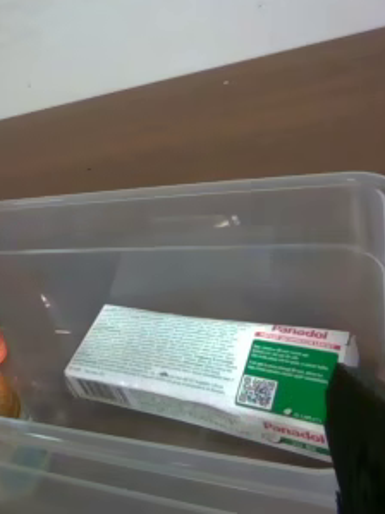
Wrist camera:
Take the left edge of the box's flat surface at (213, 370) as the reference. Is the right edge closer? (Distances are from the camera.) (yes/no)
Yes

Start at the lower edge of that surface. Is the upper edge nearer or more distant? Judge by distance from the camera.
More distant

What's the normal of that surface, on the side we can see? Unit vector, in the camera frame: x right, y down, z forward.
(-0.26, -0.72, -0.65)

